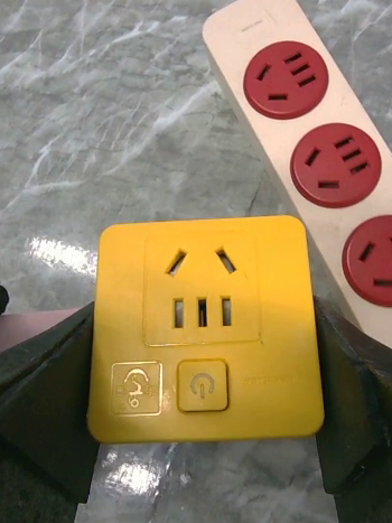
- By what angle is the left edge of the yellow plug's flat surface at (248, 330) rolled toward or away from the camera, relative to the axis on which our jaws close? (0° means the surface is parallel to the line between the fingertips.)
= away from the camera by 4 degrees
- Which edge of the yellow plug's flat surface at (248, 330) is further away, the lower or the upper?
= the upper edge
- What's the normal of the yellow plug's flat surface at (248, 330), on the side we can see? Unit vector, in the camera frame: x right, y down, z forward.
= (-0.15, -0.31, -0.94)
